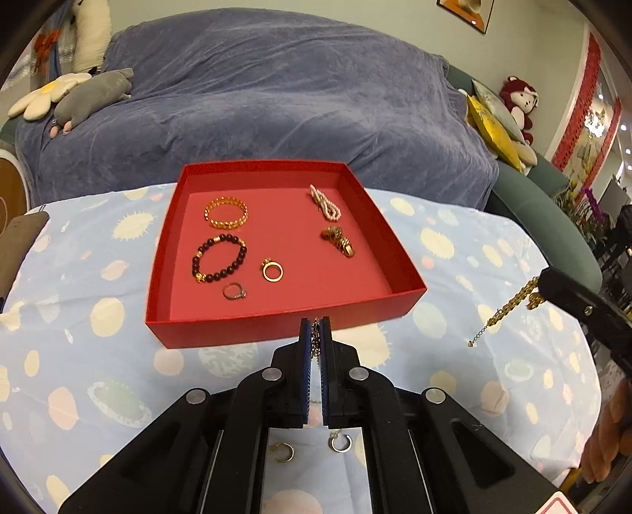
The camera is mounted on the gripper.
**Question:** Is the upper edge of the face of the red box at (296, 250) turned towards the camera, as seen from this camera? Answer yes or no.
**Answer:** no

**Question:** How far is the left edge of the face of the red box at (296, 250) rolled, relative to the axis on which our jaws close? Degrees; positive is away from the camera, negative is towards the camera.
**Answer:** -10

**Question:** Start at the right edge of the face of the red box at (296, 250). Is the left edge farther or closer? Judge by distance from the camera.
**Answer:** closer

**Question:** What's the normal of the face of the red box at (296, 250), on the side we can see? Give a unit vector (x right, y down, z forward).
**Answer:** [0.18, -0.66, -0.73]

